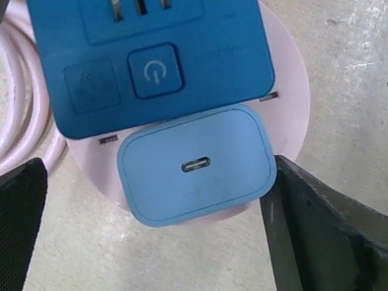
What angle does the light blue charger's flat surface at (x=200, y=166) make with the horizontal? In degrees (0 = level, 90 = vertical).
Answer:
2°
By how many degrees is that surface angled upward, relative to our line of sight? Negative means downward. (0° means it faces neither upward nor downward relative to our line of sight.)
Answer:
-12
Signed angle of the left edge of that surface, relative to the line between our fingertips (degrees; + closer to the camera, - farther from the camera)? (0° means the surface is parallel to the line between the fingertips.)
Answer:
-2
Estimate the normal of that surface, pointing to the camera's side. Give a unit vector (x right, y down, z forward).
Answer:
(0.00, 0.17, -0.99)
